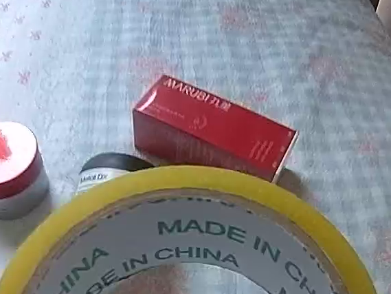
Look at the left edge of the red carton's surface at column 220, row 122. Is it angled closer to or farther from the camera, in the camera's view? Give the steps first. Normal (right, down, forward): [0.07, -0.60, -0.80]
Result: closer
